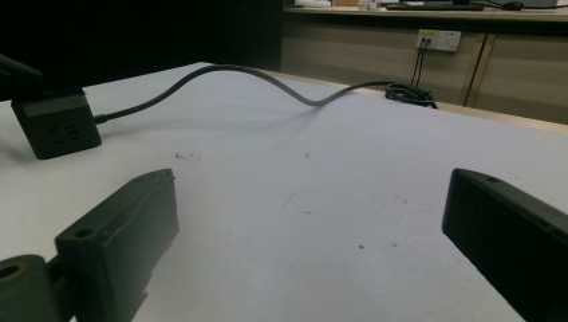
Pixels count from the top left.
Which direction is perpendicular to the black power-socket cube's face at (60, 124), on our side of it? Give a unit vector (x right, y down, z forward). (0.60, 0.36, -0.71)
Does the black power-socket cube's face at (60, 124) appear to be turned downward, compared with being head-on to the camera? Yes
